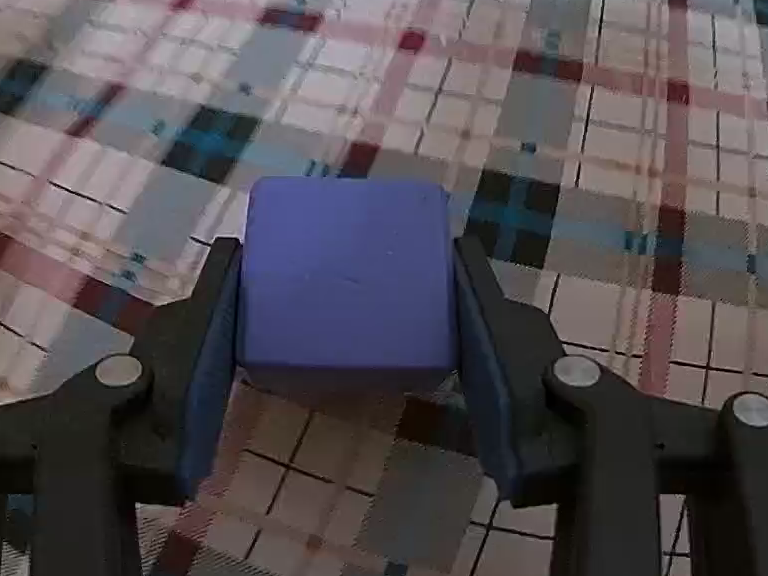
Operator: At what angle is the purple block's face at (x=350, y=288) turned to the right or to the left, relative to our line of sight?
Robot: Right by 1°
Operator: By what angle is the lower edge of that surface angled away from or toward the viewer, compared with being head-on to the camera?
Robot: Toward by 17°
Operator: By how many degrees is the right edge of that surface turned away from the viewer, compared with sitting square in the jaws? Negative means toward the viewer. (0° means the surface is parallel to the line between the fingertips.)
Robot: 0
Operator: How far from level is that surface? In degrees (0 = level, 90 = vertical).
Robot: 9°
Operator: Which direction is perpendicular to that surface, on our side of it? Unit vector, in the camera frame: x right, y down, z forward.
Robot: x=0.06, y=-0.30, z=-0.95
